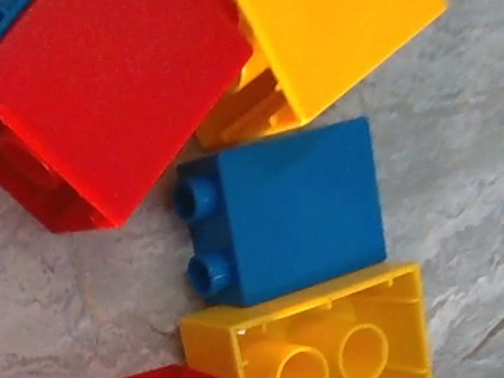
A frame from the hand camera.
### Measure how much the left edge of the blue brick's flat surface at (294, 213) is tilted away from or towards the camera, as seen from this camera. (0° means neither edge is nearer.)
towards the camera by 40°

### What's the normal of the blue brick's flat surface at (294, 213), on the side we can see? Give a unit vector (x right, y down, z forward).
(0.59, -0.10, -0.80)

